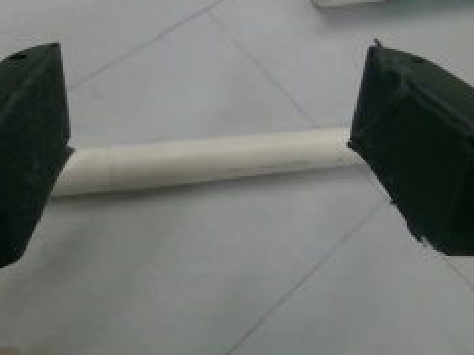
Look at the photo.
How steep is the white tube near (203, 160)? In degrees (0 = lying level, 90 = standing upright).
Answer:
1 deg
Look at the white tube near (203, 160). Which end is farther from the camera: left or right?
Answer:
right
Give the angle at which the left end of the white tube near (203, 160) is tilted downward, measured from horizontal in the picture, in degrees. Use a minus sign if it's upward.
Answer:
6
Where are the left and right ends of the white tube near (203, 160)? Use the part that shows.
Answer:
(52, 175) and (357, 145)
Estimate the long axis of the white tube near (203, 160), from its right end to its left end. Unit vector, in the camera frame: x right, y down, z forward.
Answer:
(-0.96, 0.11, -0.27)
